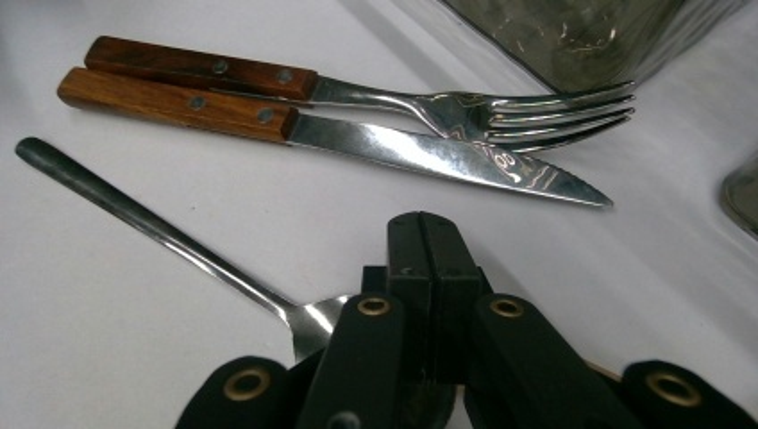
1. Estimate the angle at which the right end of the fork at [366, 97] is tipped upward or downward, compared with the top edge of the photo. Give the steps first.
Ends: right [623, 138]; left [84, 53]
Result: down by 9°
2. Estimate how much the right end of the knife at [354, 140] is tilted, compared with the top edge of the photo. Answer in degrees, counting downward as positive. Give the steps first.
Ends: right [613, 194]; left [58, 80]
Result: 12
